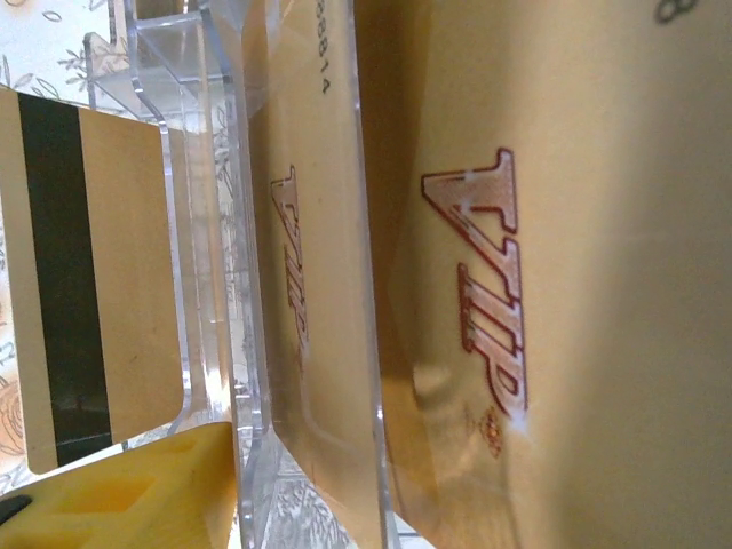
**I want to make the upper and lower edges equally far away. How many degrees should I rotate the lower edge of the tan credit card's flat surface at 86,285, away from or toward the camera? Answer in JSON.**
{"turn": "away", "degrees": 3}

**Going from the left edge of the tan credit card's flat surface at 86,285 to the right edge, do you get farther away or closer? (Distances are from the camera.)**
farther away

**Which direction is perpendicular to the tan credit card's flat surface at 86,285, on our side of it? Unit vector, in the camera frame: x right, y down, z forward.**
(0.84, -0.07, -0.55)

